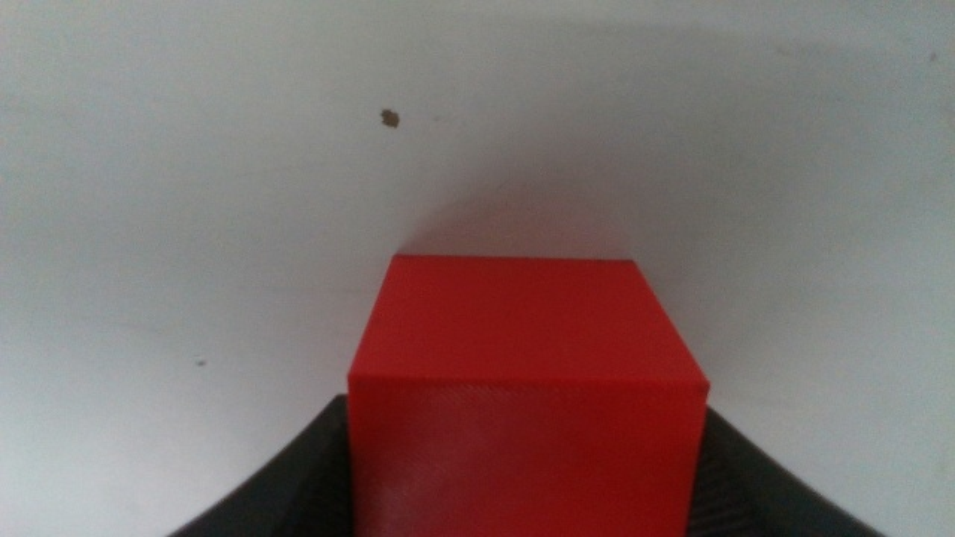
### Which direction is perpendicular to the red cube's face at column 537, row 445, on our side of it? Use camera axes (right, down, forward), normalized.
[0.04, 0.30, -0.95]

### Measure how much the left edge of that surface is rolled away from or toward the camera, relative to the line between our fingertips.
2 degrees toward

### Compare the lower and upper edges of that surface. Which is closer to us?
Upper

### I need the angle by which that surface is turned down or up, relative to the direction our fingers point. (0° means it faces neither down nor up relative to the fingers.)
3 degrees up

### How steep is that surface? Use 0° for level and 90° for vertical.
4 degrees

